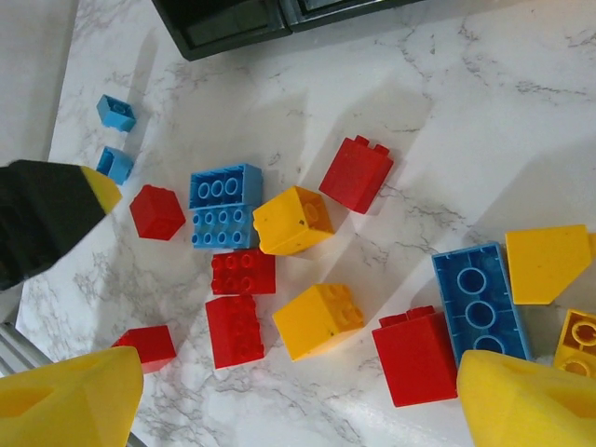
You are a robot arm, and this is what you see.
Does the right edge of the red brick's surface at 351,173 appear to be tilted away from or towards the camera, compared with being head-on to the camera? Towards.
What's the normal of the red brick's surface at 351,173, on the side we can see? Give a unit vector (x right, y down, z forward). x=-0.59, y=-0.12, z=-0.80
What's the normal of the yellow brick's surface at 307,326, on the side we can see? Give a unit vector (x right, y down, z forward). x=-0.59, y=-0.13, z=-0.80
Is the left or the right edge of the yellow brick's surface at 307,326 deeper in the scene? Left.
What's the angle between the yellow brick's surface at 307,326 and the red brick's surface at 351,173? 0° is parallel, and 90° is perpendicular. 1°.
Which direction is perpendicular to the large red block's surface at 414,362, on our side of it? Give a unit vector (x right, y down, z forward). x=-0.59, y=-0.12, z=-0.80
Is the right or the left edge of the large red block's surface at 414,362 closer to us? Right.
